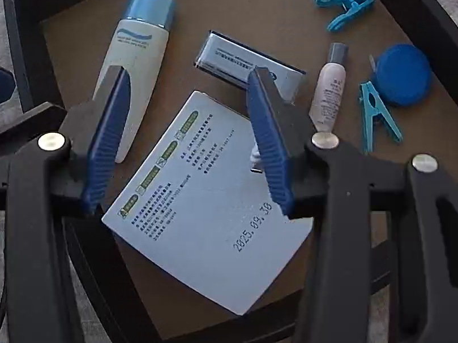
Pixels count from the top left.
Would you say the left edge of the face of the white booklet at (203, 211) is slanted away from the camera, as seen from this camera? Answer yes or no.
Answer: yes
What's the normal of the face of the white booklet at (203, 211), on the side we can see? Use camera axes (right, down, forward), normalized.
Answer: (-0.11, -0.01, -0.99)
